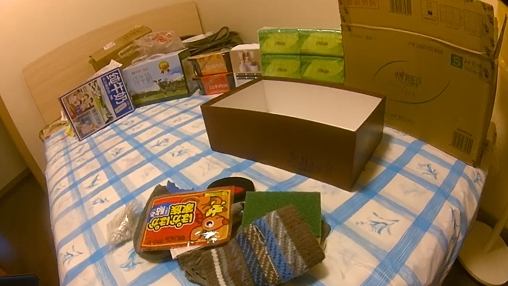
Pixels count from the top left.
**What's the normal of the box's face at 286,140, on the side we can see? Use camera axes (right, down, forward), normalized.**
[-0.58, 0.45, -0.68]

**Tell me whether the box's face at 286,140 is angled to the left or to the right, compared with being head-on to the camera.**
left

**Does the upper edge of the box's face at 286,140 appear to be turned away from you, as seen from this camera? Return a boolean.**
false

